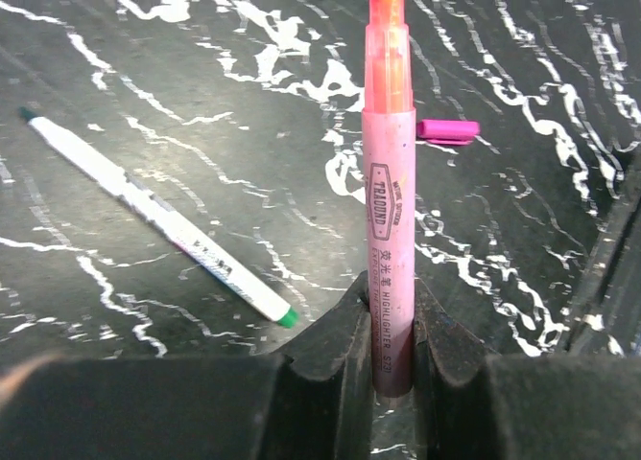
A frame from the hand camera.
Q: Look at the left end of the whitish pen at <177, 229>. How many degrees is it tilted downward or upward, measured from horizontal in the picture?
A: 39° up
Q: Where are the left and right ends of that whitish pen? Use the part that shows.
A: <23, 106> and <295, 323>
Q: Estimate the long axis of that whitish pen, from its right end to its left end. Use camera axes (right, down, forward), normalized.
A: [-0.72, -0.67, -0.20]
